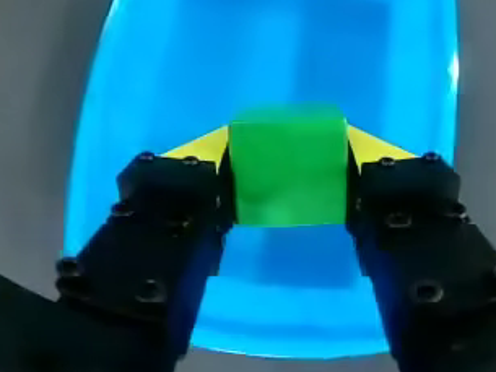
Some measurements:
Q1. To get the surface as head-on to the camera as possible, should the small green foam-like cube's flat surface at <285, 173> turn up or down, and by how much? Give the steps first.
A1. Normal (right, down, forward): [-0.13, 0.36, -0.92]
Result: Turn it up by 19°

